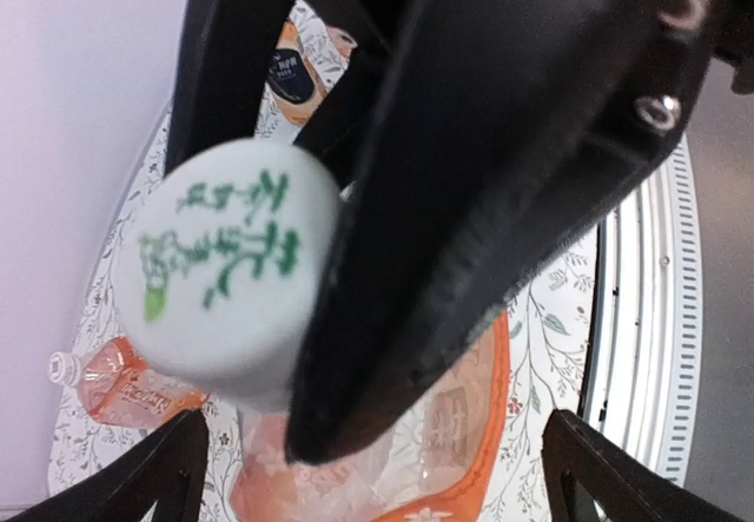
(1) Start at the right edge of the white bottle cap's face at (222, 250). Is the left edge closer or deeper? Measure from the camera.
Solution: deeper
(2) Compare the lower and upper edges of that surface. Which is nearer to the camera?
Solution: lower
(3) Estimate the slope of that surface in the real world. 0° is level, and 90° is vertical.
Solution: 6 degrees
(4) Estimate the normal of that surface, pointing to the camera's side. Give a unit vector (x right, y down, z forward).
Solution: [-0.14, -0.38, -0.91]
